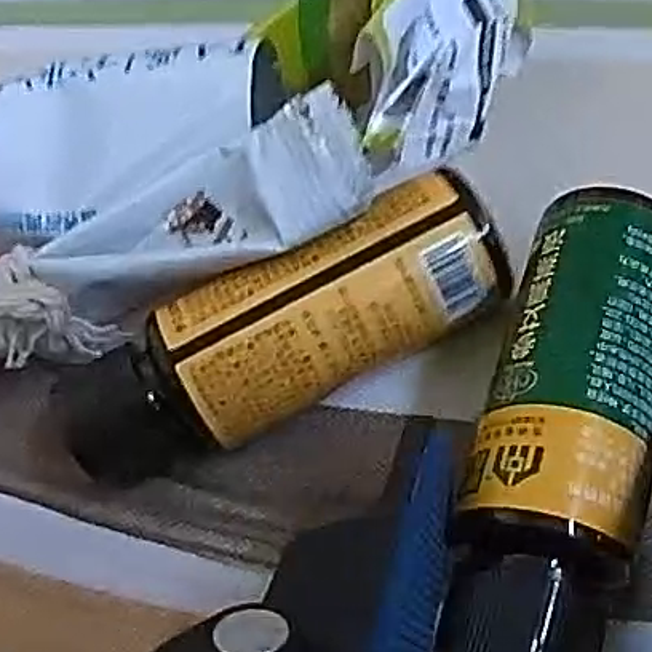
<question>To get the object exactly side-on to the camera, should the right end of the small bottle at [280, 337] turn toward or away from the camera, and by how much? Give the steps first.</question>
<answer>Ends: right [492, 223]; left [69, 450]
Axis, left to right (right, down, forward): (0.88, -0.47, -0.03)
Result: turn it away from the camera by 5 degrees</answer>
